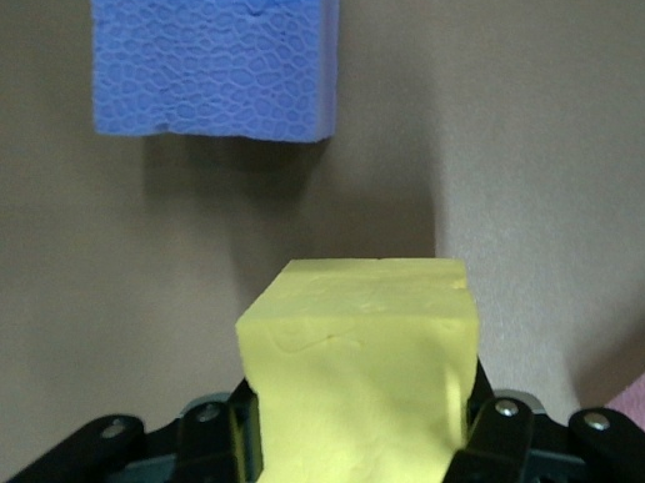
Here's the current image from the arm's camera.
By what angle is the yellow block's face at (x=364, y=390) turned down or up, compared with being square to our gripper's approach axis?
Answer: 2° down.
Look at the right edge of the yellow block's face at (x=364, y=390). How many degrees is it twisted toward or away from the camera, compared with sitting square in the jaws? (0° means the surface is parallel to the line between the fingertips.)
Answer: 3° toward the camera.
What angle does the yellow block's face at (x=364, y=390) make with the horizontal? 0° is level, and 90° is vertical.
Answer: 7°.
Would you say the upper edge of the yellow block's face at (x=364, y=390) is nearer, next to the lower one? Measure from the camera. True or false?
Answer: True.
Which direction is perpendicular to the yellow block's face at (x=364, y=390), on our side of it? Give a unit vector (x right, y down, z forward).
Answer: [-0.19, 0.26, -0.95]
